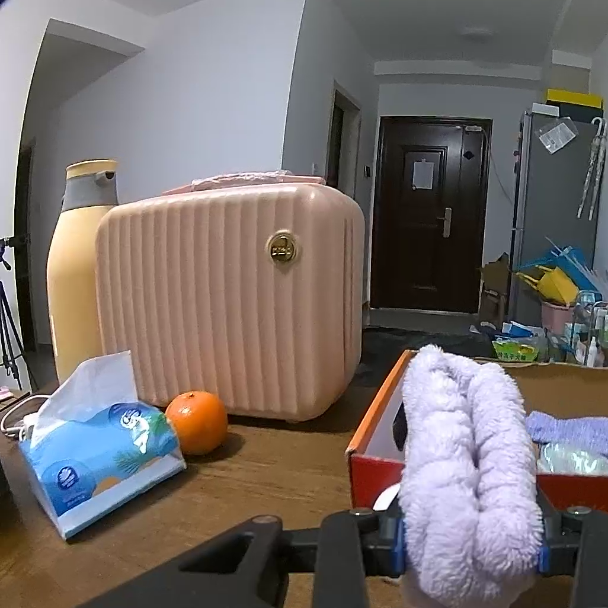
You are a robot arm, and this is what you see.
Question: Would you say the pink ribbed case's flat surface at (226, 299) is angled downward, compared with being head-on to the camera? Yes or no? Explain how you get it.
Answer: Normal (right, down, forward): (-0.33, 0.17, -0.93)
Result: Yes.

